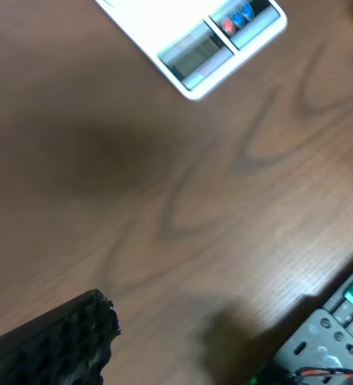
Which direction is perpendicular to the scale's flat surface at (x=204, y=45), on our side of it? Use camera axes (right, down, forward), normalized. (-0.11, -0.04, -0.99)
